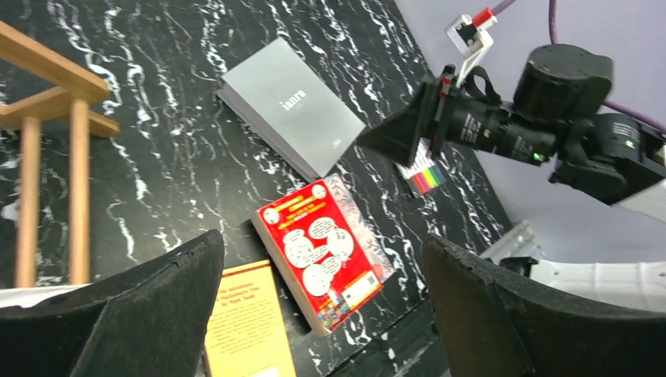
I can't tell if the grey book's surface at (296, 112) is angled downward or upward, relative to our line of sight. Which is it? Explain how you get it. Normal (right, down, forward): [0.53, -0.32, -0.79]
Result: Up.
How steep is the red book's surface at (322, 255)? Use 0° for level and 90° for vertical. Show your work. Normal (right, down, forward): [0.52, -0.34, -0.79]
Up: [0.49, -0.32, -0.81]
Result: 3 degrees.
